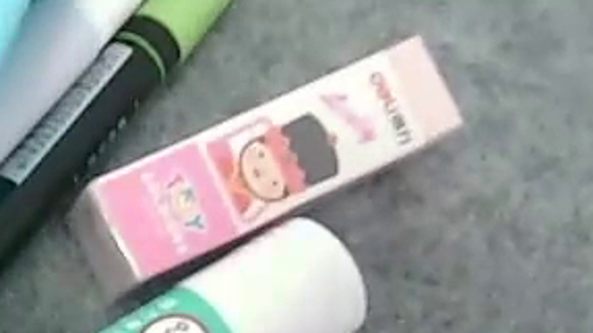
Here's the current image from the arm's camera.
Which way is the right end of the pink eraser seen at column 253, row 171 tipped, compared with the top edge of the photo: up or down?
up
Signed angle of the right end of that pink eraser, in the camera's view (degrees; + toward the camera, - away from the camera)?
-32
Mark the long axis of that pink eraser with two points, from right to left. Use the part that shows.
column 445, row 75 and column 86, row 256
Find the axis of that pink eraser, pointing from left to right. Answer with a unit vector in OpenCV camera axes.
[0.75, -0.36, 0.55]
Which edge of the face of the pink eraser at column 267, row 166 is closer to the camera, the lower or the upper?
the lower edge
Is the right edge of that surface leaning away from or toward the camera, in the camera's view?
away from the camera
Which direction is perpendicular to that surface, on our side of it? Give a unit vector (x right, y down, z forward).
[0.46, -0.30, -0.83]
